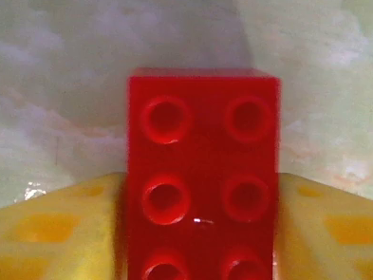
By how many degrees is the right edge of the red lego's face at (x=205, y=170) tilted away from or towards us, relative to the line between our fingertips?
5° away

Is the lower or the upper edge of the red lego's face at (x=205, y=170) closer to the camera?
upper

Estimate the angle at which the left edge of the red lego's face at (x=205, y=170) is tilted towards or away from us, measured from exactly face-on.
6° towards

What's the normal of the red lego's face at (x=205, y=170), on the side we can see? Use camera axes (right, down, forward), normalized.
[0.05, 0.29, -0.95]

